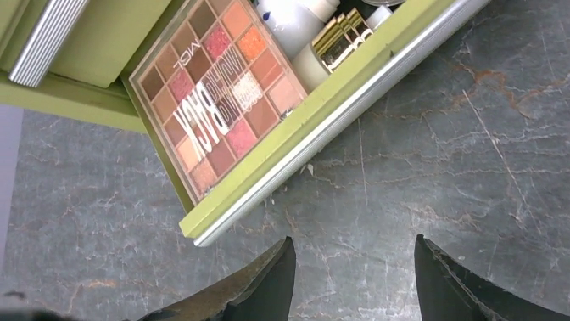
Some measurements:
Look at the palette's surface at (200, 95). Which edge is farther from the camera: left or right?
the left edge
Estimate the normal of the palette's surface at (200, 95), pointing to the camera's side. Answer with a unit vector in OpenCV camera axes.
[-0.58, -0.06, -0.81]
